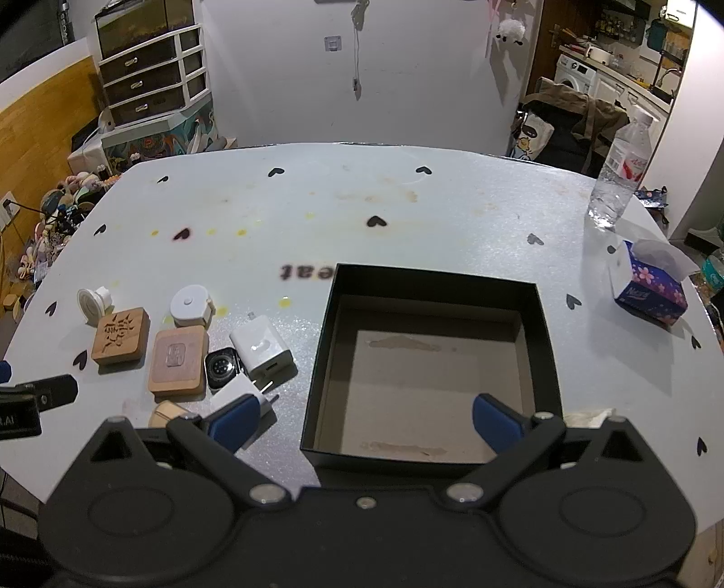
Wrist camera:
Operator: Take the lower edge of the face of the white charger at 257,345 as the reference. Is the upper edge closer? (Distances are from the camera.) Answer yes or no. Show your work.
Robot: Normal (right, down, forward): (0.00, -0.62, -0.79)
Result: No.
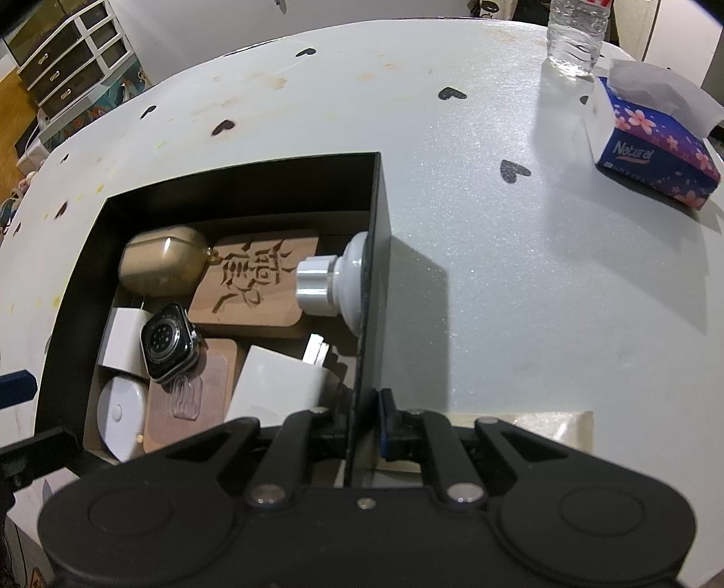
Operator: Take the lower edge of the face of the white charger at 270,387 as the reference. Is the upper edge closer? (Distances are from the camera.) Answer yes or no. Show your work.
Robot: Normal (right, down, forward): (-0.15, -0.41, -0.90)
Result: No.
